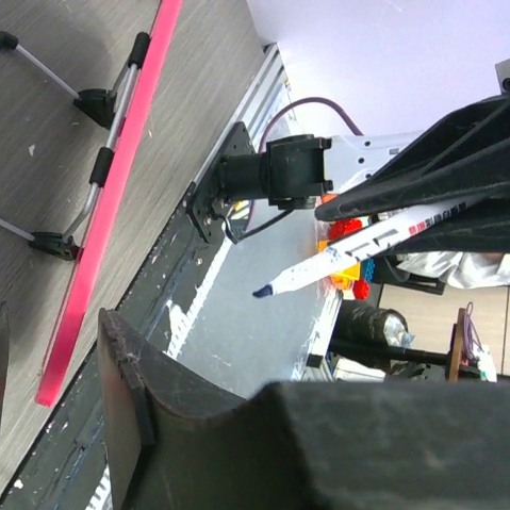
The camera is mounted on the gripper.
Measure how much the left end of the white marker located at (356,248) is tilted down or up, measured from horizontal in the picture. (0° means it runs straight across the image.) down by 25°
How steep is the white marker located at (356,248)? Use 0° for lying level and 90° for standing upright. 30°
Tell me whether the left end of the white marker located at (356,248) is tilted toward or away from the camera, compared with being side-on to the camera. toward the camera
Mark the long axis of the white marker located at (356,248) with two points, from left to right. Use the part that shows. (254,297) and (485,188)
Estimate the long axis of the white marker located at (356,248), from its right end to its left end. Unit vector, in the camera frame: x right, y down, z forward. (-0.77, 0.38, -0.51)
